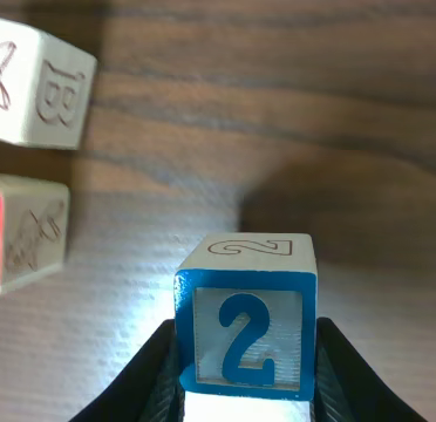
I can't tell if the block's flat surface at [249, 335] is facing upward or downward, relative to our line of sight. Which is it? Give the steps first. Normal (right, down, forward): [-0.18, 0.11, -0.98]
Result: down
